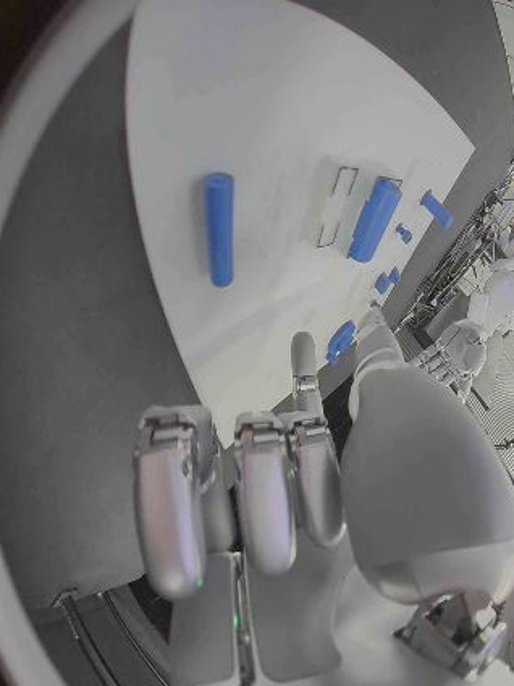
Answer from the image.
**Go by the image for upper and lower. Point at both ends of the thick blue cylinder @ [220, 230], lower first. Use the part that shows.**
[222, 286] and [221, 173]

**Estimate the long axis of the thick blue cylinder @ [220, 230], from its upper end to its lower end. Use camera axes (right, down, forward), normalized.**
[-0.02, 0.60, 0.80]

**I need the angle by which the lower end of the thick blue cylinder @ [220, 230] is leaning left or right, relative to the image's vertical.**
0°

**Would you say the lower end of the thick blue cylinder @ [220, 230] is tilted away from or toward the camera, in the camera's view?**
away from the camera

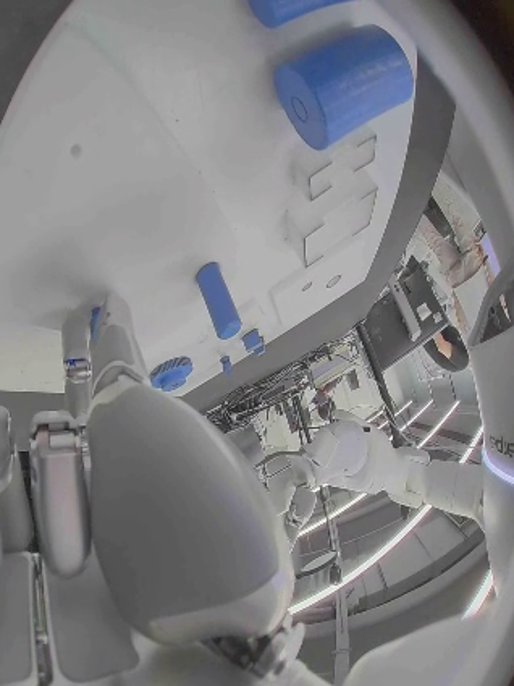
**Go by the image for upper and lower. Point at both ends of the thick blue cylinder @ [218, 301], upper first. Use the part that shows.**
[204, 267] and [232, 335]

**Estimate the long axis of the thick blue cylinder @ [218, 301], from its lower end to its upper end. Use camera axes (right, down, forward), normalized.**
[-0.42, -0.86, 0.27]

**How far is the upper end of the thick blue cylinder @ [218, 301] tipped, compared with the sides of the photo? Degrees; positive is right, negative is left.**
-22

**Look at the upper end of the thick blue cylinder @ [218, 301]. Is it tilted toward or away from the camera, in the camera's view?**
away from the camera

